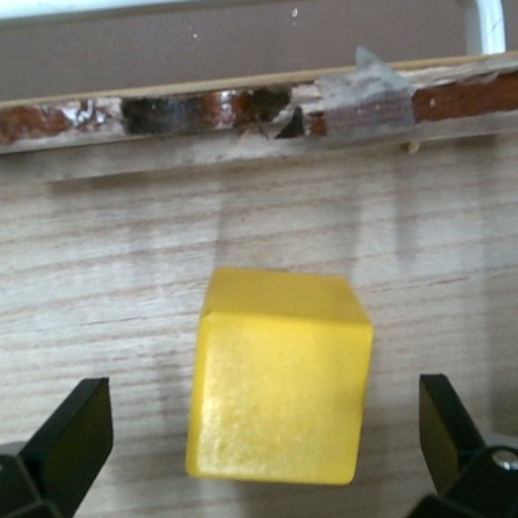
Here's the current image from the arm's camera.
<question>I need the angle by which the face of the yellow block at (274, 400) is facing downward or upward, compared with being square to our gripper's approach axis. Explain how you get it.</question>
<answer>Normal (right, down, forward): [0.02, 0.26, -0.96]
Fingers: [0.07, -0.23, 0.97]
Result: 2° down</answer>
